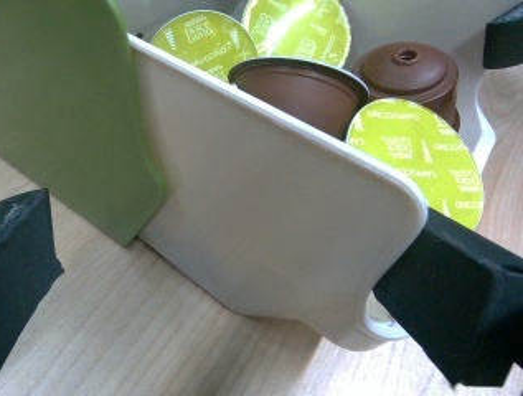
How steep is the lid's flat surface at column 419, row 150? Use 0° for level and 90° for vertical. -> 20 degrees
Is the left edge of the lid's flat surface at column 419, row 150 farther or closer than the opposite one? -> closer
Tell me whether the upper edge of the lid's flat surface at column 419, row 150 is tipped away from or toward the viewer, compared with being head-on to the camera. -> away from the viewer
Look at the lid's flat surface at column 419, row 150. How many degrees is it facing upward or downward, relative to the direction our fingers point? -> 37 degrees upward
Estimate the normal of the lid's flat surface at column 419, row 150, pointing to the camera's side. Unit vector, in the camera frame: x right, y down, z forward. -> [0.33, -0.33, -0.88]
